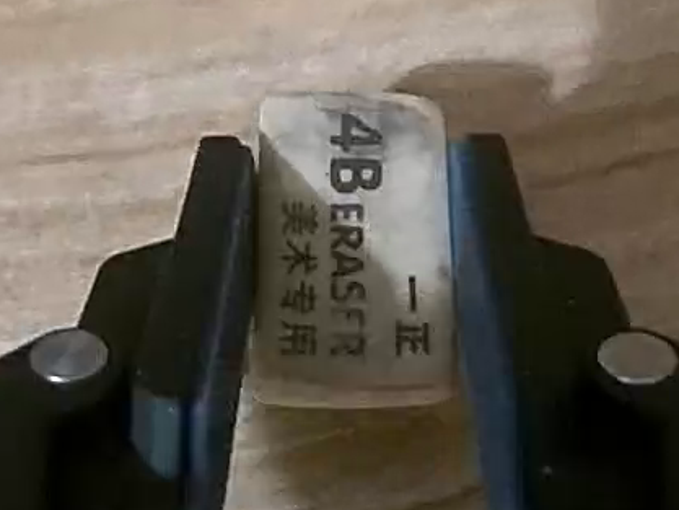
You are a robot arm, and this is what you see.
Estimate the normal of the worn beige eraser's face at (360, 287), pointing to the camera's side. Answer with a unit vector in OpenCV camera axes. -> [0.00, -0.17, -0.99]
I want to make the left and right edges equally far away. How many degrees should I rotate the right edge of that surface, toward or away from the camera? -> Turn it 1° toward the camera.
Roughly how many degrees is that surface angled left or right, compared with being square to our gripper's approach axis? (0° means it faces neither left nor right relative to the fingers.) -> 0°.
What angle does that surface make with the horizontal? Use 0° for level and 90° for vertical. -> 11°.
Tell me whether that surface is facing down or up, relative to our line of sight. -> Up.
